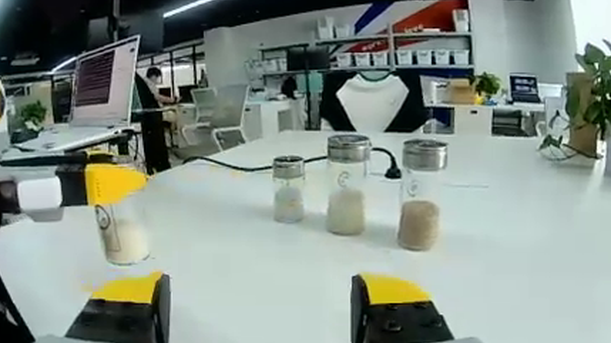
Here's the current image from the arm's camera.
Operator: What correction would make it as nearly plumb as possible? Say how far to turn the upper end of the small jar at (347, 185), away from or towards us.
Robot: Turn it 1 degree away from us
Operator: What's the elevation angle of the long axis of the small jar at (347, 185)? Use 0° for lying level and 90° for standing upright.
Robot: 89 degrees
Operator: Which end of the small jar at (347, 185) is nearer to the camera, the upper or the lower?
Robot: Upper
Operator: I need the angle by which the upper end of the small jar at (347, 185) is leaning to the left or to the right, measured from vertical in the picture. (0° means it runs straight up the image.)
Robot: 2 degrees right
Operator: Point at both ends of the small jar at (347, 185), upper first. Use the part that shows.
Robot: (348, 134) and (345, 235)
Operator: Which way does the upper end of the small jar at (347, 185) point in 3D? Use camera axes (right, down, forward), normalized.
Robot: [-0.02, -0.96, -0.29]
